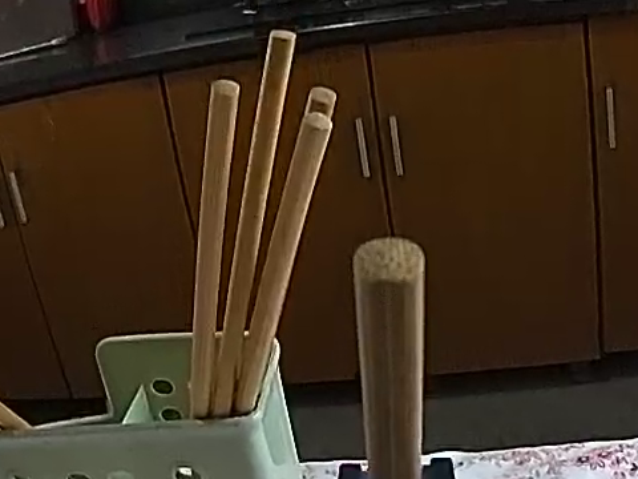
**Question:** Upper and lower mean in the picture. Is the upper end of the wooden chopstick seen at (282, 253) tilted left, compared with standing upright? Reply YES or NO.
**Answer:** NO

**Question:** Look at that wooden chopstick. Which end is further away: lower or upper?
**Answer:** Lower

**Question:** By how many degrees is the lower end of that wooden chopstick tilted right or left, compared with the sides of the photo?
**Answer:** Left by 14 deg

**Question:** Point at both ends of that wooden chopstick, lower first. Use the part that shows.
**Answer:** (242, 414) and (324, 94)

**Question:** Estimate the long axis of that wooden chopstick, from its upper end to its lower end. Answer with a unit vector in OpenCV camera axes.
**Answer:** x=-0.22, y=0.77, z=0.59

